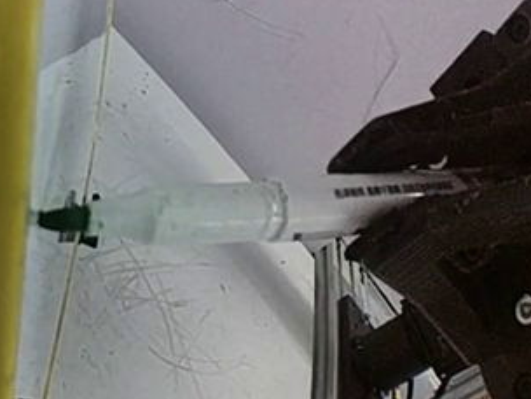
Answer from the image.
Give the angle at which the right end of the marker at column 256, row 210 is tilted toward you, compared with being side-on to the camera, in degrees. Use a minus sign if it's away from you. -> -31
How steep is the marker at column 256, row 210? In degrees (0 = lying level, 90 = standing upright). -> 36°
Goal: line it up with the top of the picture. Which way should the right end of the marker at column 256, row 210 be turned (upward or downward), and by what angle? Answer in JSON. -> {"turn": "down", "degrees": 5}
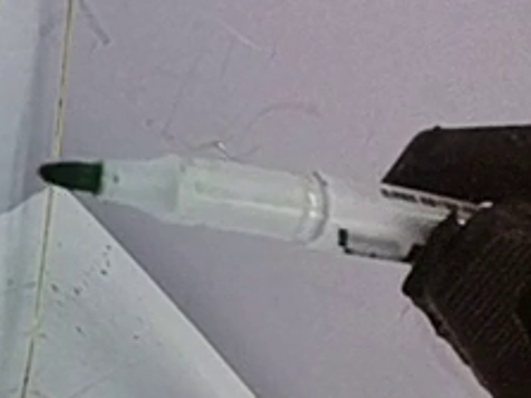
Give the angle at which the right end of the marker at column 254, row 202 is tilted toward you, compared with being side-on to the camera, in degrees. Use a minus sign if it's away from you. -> -24
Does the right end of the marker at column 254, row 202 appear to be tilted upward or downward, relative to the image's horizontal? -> down
